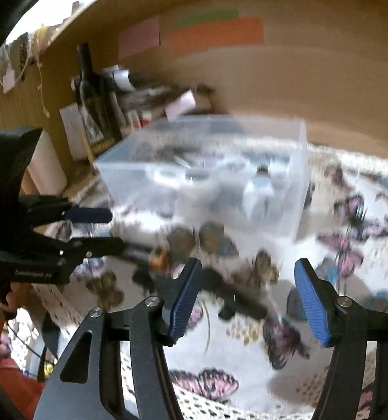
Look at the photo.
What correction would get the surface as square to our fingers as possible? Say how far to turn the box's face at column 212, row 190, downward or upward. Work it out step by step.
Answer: Normal (right, down, forward): [-0.42, 0.69, -0.59]
Fingers: [0.26, -0.24, 0.94]
Result: Turn it 32° up.
